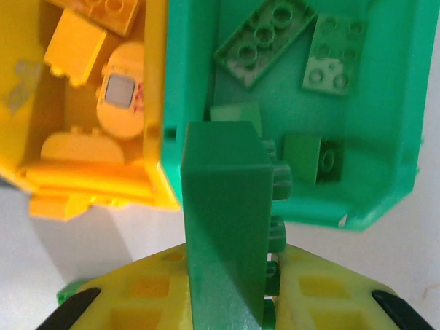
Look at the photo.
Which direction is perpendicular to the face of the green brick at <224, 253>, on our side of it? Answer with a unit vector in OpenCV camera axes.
x=0.05, y=0.43, z=-0.90
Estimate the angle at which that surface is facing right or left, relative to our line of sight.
Right by 5 deg.
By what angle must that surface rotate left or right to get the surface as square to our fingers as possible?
Turn it left by 6 deg.
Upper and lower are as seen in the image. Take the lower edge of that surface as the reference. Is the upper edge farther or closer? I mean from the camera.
Closer.
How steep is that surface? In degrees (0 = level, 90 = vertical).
20 deg.
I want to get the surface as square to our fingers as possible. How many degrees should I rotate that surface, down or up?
Turn it down by 3 deg.
